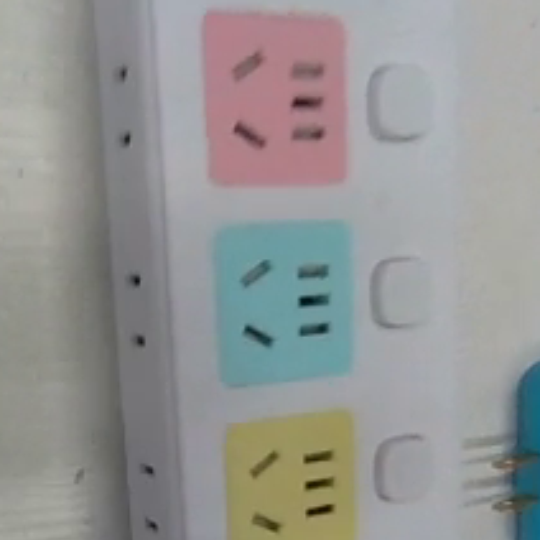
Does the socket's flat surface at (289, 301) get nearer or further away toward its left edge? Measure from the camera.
Nearer
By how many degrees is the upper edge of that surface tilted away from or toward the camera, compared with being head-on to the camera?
3° toward
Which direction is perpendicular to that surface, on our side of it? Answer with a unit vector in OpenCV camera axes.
x=0.48, y=0.01, z=-0.88
